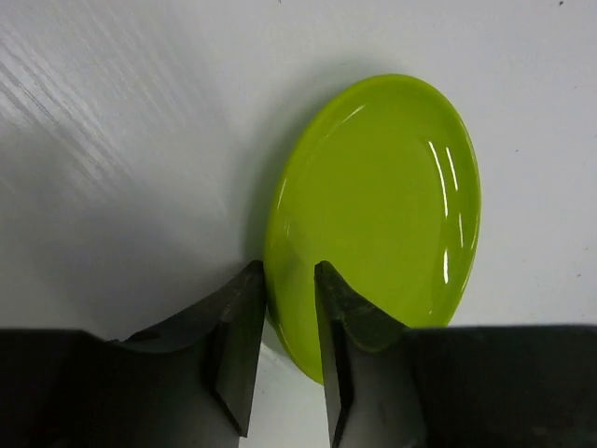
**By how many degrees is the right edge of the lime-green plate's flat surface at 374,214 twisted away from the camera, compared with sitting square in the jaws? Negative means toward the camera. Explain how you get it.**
Normal (right, down, forward): x=0.57, y=0.15, z=-0.81
Line between the fingertips: x=1.00, y=-0.01, z=-0.01
Result: 35

